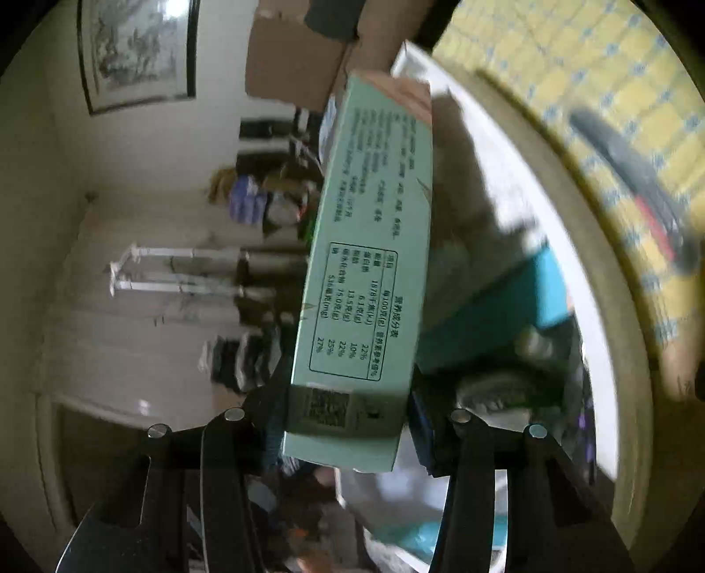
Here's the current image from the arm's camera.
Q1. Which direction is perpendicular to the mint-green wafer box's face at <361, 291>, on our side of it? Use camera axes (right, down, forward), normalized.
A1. (-0.02, -0.21, -0.98)

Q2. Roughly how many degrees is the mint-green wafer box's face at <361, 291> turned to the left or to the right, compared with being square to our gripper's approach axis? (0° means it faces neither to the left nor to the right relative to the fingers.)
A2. 3 degrees to the left.

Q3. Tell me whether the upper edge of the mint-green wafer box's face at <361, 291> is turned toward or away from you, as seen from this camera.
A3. Away from me.

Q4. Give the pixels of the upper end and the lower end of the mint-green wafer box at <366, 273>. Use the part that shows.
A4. <386, 78> and <338, 469>

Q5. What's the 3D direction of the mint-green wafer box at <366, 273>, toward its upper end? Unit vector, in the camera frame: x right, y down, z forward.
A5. (0.13, -0.97, 0.20)

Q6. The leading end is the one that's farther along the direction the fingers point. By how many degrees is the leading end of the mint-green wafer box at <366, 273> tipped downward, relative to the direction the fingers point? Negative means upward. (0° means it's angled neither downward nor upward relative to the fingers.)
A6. -65

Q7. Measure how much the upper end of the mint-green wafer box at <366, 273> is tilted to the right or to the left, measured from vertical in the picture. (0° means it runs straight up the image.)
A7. 7 degrees to the right.

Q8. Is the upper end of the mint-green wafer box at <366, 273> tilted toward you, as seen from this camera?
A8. Nope.

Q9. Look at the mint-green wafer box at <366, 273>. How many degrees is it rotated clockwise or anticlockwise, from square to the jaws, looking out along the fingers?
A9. 8 degrees clockwise.

